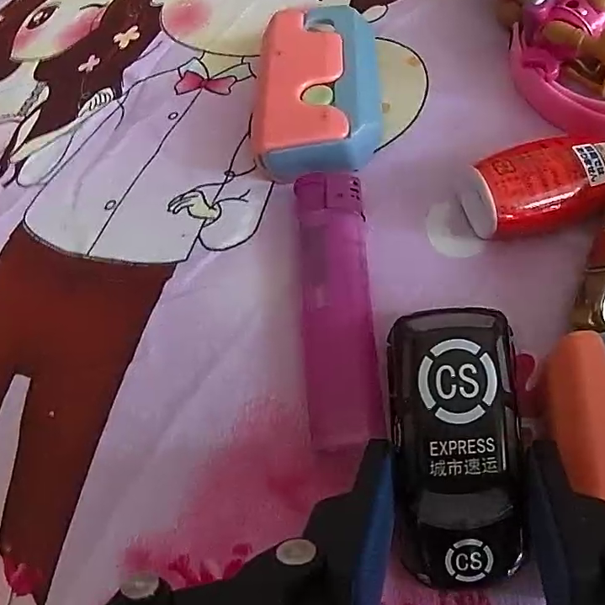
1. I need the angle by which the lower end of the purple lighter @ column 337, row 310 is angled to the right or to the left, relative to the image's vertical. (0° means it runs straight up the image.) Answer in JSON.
{"direction": "right", "degrees": 6}
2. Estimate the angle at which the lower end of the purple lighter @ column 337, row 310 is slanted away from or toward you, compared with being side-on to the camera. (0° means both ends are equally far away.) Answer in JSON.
{"direction": "toward", "degrees": 22}
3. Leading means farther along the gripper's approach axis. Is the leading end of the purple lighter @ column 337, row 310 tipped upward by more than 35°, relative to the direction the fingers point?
Yes
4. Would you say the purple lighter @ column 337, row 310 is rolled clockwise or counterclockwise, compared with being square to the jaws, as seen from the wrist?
CCW
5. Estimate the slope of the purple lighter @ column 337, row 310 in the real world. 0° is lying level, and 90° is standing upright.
3°
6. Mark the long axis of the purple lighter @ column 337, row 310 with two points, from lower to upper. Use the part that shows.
column 354, row 447 and column 325, row 172
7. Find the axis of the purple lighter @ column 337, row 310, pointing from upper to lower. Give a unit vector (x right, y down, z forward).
x=0.08, y=0.93, z=-0.37
